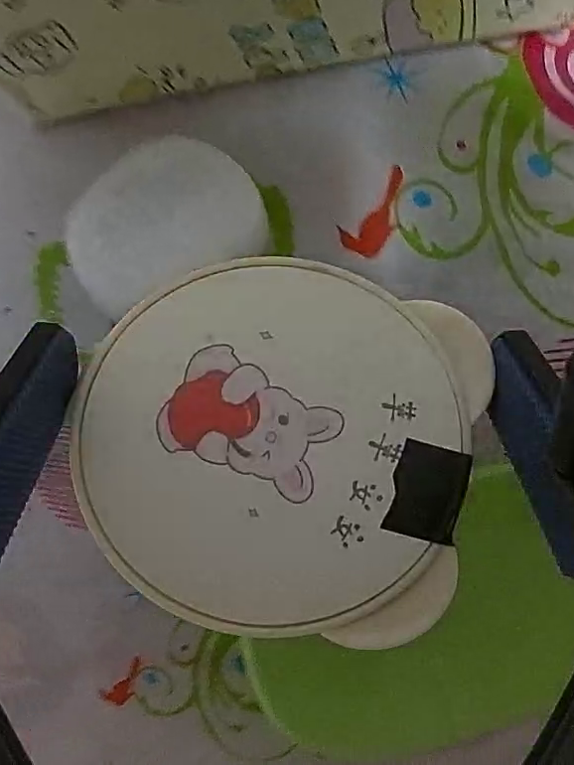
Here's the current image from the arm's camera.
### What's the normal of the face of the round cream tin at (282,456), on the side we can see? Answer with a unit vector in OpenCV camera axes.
x=-0.01, y=-0.23, z=-0.97

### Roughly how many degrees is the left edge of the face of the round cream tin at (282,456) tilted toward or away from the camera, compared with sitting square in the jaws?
Away from the camera by 2 deg

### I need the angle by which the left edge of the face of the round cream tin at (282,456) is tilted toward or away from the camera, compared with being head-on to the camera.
Away from the camera by 1 deg

